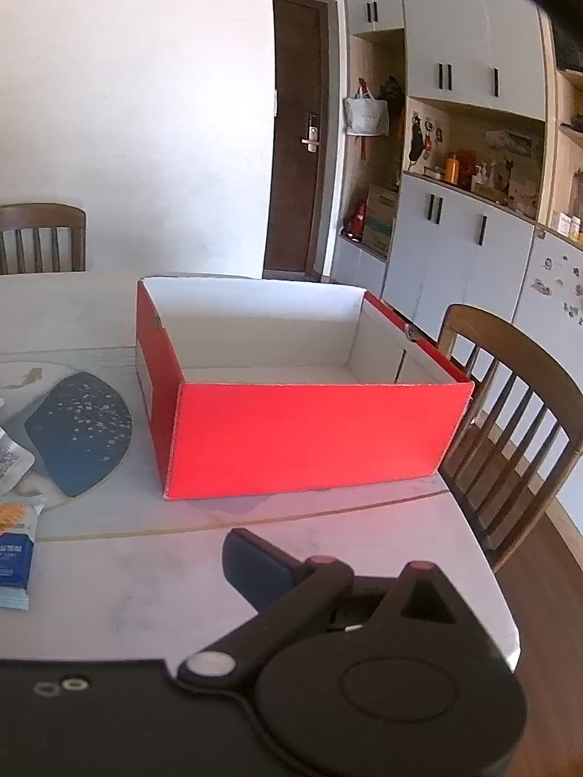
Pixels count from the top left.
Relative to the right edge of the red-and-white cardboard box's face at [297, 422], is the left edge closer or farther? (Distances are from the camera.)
closer
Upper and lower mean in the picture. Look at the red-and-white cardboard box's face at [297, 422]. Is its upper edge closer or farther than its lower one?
closer
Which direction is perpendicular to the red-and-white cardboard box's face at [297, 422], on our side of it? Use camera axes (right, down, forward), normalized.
[0.31, 0.58, -0.75]
